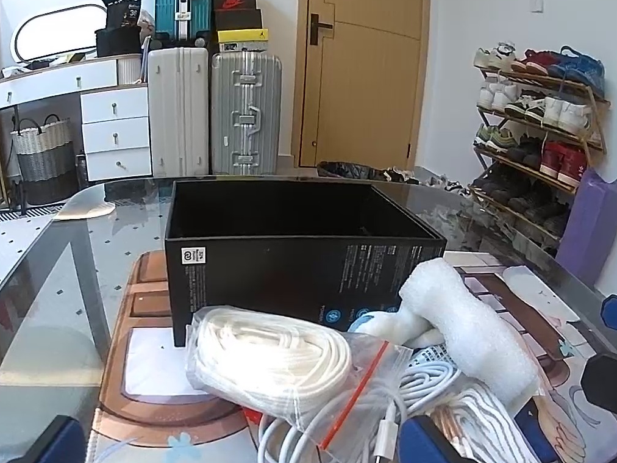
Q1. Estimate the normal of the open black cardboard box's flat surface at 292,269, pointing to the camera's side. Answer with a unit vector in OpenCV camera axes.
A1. (0.27, 0.39, -0.88)

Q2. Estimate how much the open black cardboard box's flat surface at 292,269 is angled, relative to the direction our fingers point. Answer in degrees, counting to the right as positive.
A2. 7

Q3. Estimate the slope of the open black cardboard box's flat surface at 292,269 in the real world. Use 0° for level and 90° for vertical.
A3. 90 degrees

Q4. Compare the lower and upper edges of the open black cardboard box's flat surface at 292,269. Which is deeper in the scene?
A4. lower

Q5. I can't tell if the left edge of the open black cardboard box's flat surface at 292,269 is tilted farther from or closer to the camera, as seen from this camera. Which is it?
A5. closer

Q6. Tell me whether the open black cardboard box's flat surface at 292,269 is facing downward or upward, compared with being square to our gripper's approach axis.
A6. down

